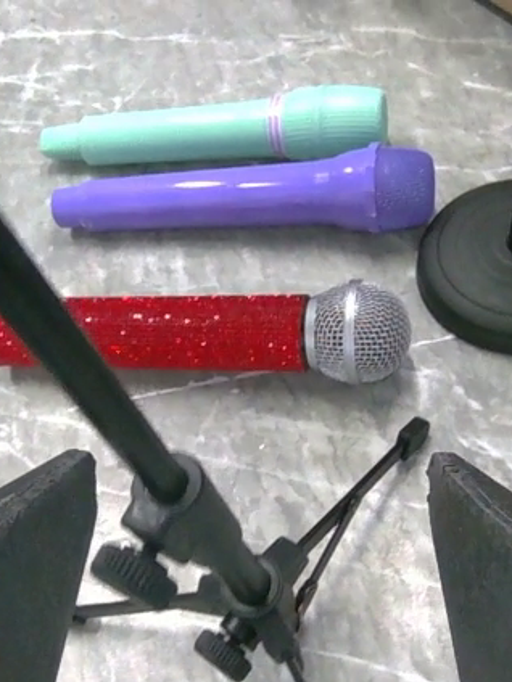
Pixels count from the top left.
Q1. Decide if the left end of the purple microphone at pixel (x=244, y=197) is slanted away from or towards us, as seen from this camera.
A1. Away

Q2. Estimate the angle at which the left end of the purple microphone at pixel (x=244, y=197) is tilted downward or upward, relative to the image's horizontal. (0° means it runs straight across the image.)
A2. 4 degrees down

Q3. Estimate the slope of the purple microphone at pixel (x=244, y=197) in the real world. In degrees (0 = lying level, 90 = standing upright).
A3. 5 degrees

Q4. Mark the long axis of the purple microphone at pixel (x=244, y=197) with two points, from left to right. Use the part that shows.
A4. (x=51, y=210) and (x=434, y=185)

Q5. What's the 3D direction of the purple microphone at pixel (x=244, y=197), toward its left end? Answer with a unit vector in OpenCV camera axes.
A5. x=-0.94, y=0.00, z=0.34

